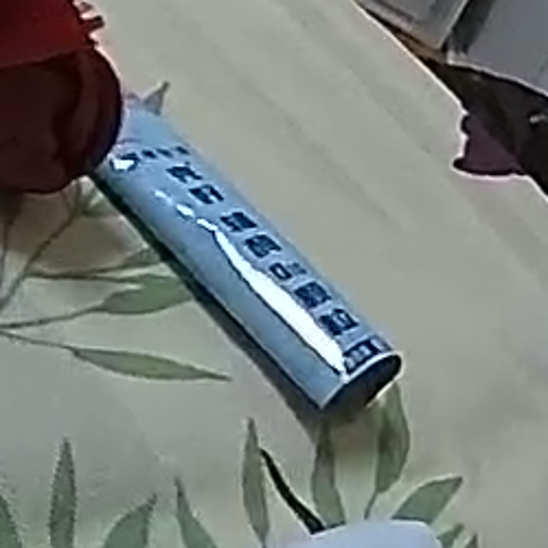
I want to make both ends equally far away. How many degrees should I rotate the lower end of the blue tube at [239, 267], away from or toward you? turn it 27 degrees away from me
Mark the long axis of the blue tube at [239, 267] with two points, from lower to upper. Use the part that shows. [370, 407] and [102, 132]
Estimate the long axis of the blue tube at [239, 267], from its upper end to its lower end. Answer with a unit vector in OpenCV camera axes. [0.65, 0.62, -0.43]
